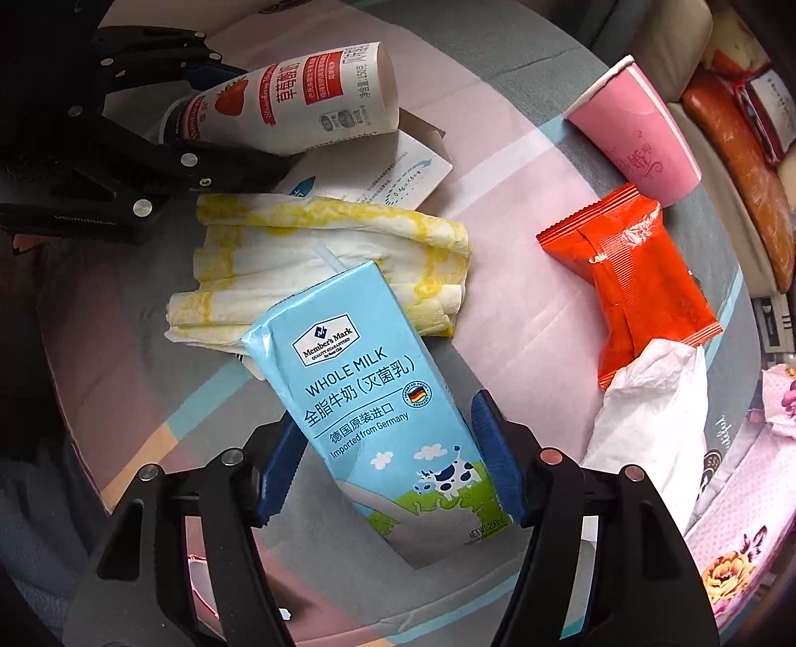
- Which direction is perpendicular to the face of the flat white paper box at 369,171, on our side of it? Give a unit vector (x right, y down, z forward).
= x=0.05, y=-0.01, z=-1.00
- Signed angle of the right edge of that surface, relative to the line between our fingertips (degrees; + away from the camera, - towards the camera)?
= 2
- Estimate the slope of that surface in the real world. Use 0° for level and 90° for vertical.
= 3°
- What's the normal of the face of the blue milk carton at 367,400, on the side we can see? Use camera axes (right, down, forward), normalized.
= x=0.07, y=0.04, z=-1.00
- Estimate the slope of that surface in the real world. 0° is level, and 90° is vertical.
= 6°
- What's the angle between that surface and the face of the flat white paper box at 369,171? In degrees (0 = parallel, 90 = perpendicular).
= 3°
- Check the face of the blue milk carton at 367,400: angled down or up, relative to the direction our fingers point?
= Up
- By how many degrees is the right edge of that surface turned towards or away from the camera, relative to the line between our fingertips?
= 3° away
